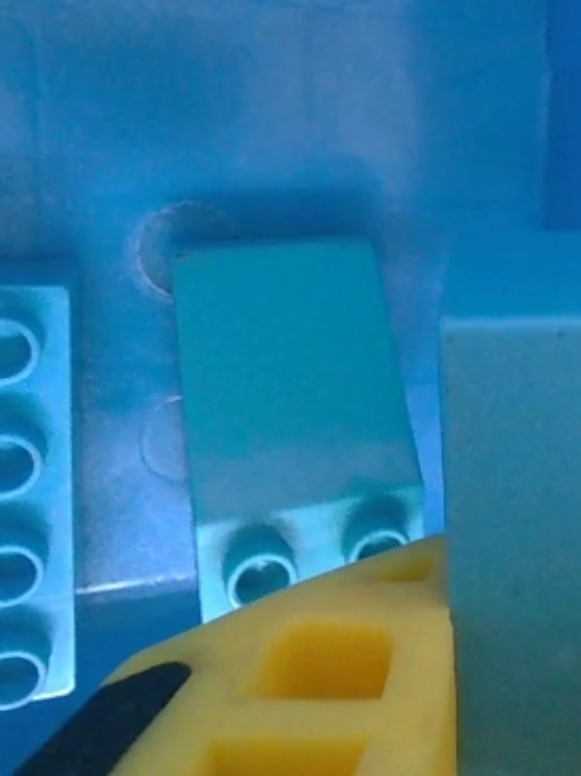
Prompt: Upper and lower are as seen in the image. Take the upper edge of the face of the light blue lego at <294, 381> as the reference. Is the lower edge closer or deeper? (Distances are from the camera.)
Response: Closer

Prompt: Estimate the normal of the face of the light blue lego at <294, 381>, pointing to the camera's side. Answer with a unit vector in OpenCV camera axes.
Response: x=0.01, y=-0.43, z=-0.90

